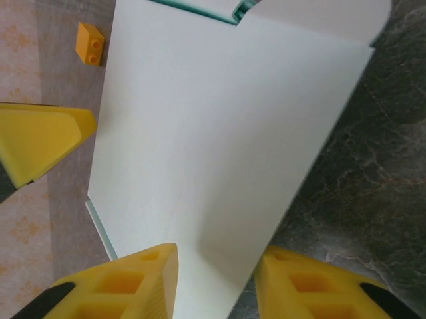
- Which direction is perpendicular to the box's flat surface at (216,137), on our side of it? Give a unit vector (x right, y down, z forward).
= x=-0.72, y=0.06, z=-0.69
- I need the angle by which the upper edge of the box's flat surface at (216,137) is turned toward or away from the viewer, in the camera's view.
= 0 degrees.
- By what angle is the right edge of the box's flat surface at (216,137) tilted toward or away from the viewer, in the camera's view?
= 45 degrees toward.
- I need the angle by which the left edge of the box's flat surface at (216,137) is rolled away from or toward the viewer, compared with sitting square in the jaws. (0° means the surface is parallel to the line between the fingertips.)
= 45 degrees away.
